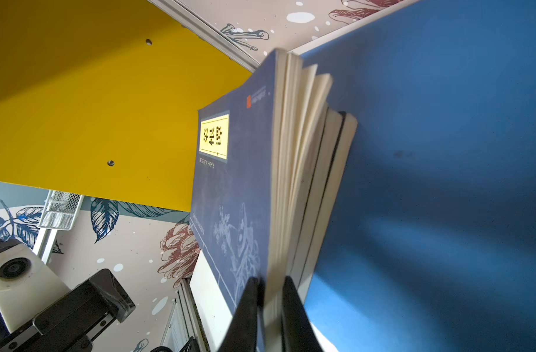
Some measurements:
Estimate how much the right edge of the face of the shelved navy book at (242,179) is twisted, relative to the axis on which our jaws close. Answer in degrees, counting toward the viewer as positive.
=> 61
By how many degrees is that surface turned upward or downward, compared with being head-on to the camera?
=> 6 deg up
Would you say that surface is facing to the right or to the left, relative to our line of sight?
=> left
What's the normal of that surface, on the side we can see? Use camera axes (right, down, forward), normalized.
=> (-0.88, -0.04, -0.48)
